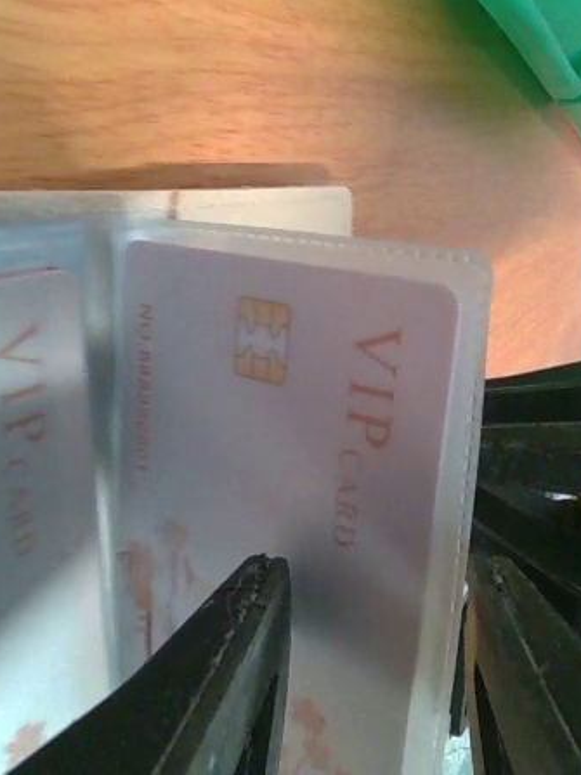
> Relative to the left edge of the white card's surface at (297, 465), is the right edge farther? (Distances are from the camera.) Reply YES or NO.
NO
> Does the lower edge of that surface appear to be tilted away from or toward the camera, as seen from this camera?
Away.
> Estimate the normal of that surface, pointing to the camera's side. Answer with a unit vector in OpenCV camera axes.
[-0.56, 0.20, -0.80]
